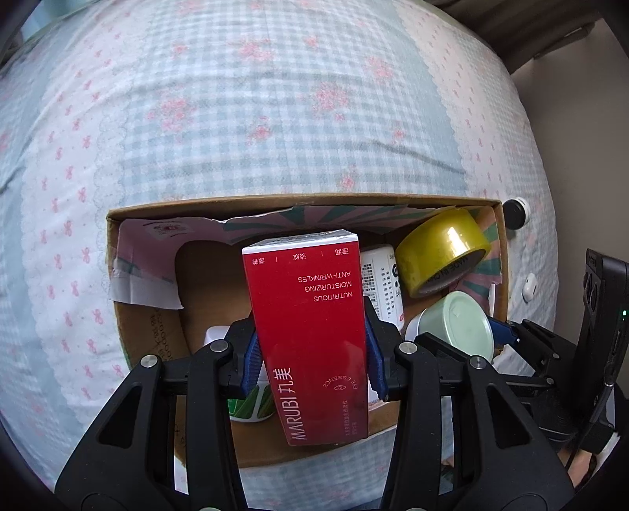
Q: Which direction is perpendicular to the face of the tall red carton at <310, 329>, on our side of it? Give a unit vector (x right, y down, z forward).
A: (0.03, 0.11, -0.99)
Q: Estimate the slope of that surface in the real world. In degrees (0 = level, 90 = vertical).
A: 16 degrees
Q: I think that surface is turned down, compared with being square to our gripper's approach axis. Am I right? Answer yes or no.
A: no
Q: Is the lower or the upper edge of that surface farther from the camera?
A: lower
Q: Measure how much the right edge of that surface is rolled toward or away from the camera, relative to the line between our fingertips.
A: away by 1 degree
